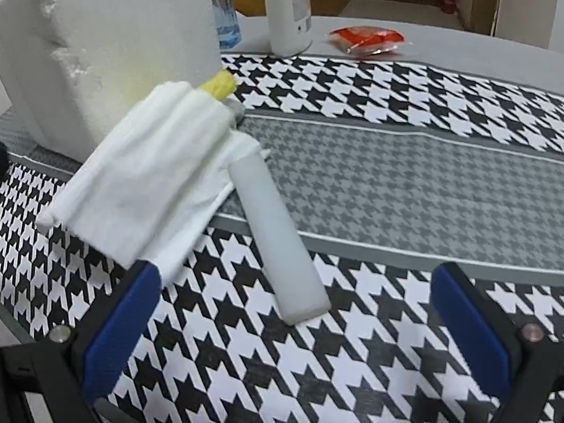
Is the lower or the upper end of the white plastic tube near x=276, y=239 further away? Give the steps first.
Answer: Ends: upper x=242, y=158; lower x=313, y=318
Axis, lower to upper (right, down, forward): [-0.35, -0.73, 0.58]
Result: upper
